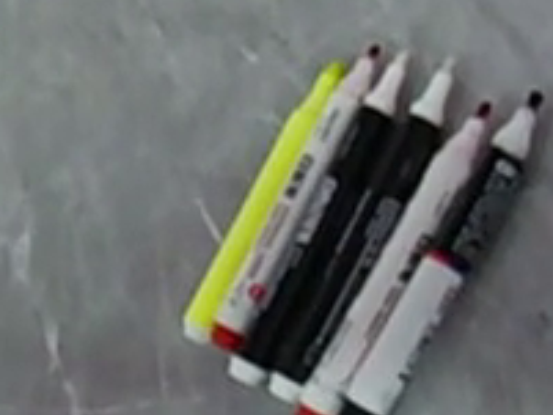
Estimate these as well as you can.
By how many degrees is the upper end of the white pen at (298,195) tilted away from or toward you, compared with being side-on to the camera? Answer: Away by 7°
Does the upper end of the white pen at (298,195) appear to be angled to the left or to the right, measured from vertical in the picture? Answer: Right
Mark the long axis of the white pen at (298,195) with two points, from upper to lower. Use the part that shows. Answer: (373,44) and (221,346)
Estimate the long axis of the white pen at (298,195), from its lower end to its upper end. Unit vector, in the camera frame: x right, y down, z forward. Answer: [0.45, -0.89, 0.10]
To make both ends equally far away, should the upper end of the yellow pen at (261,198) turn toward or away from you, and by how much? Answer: Turn it toward me by 7°
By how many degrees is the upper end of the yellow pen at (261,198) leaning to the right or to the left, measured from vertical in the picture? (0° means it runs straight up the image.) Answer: Right by 28°
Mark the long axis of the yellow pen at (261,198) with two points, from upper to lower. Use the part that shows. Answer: (333,60) and (187,337)
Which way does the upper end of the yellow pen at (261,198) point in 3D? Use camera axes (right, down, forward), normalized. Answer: [0.46, -0.88, 0.12]
